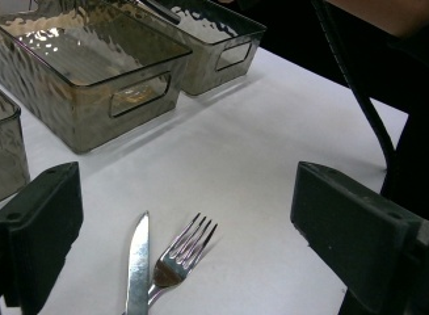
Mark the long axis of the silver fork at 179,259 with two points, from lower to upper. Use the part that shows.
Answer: 147,303 and 208,218
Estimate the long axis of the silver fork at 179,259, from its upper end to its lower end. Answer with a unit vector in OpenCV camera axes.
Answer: (-0.43, 0.47, -0.77)
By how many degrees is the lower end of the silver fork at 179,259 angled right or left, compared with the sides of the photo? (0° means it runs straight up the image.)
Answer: left by 36 degrees
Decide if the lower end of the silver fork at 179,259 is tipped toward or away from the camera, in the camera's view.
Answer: toward
